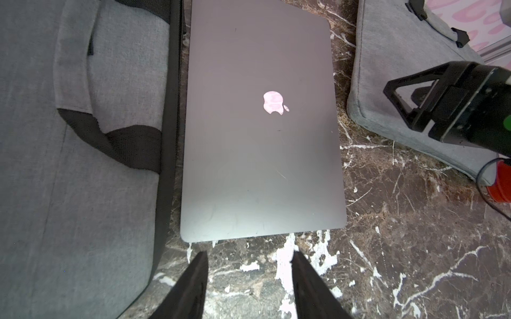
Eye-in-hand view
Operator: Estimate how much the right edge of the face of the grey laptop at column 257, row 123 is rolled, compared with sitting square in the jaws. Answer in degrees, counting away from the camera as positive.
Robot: 19
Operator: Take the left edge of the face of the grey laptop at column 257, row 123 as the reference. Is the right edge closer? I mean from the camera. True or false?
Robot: false
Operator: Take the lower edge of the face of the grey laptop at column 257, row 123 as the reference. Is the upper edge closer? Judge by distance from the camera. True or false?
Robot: false
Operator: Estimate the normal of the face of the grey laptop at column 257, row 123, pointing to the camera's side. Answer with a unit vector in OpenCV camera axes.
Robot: [0.36, -0.16, -0.92]
